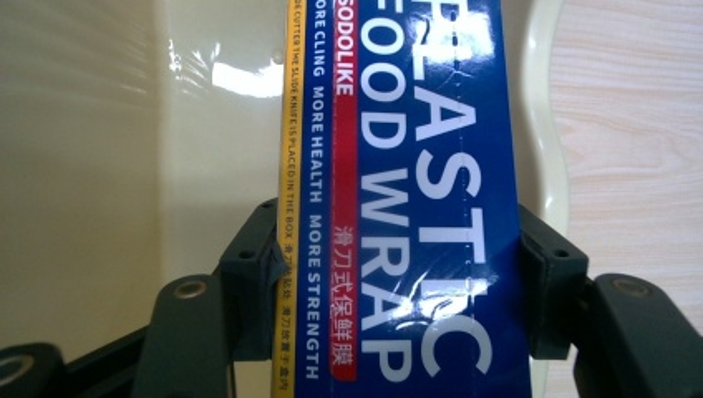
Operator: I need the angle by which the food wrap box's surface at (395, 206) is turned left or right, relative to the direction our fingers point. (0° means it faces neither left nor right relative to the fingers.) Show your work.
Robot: Normal (right, down, forward): [0.04, -0.18, -0.98]
Fingers: [0.00, -0.30, 0.95]
Result: 3 degrees right
